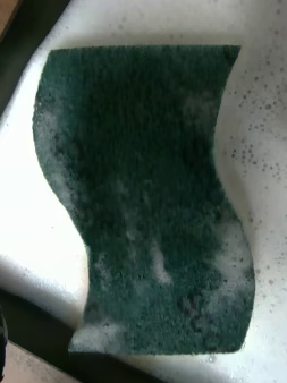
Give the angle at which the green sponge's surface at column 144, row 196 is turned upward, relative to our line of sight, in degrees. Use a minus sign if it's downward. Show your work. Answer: Normal (right, down, forward): x=-0.04, y=0.19, z=-0.98
Result: -12
